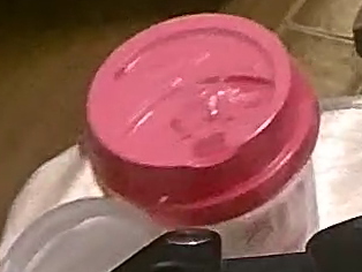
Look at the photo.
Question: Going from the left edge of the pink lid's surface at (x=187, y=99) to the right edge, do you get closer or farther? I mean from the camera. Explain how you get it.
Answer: Normal (right, down, forward): (-0.23, -0.68, -0.70)
Result: Closer.

